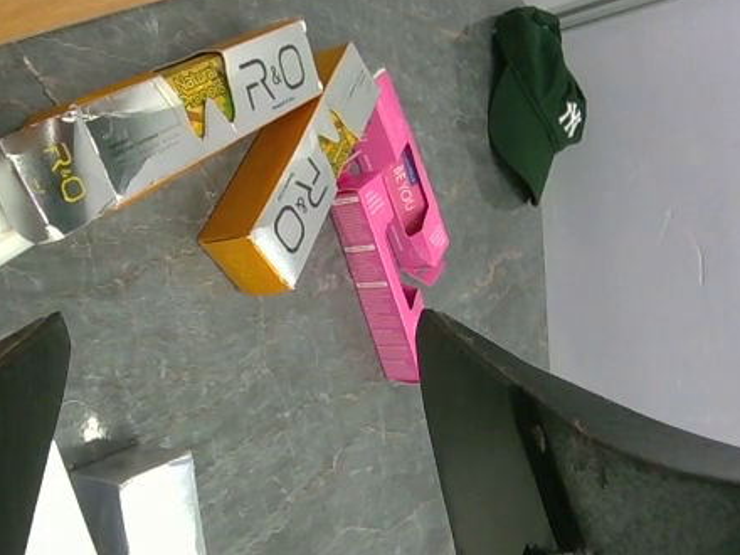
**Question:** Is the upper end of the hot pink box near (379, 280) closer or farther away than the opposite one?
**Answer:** Closer

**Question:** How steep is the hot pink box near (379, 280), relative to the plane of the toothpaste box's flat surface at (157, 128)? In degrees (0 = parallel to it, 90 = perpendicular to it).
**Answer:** 1°

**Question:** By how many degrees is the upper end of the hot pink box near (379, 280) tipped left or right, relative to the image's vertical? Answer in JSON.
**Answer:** {"direction": "left", "degrees": 16}

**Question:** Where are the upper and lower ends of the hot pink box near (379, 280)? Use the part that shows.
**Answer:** (351, 179) and (408, 384)

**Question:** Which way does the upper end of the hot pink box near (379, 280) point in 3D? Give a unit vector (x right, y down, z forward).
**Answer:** (-0.25, -0.91, -0.32)

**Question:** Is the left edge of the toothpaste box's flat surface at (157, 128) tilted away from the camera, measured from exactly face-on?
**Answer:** No

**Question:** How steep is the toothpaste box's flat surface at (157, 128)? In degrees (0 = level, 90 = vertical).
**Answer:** 2°

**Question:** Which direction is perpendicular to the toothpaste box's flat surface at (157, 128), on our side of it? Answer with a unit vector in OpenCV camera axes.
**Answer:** (0.86, -0.03, -0.52)

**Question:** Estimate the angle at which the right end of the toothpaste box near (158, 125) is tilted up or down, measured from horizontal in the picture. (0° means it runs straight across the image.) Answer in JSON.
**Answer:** {"direction": "up", "degrees": 27}

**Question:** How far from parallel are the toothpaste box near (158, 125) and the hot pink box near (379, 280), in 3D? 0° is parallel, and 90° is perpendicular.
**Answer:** 85°

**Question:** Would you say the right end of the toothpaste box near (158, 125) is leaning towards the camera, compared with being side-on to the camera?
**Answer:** No

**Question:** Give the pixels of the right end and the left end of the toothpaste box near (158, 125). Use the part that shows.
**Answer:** (314, 46) and (0, 206)

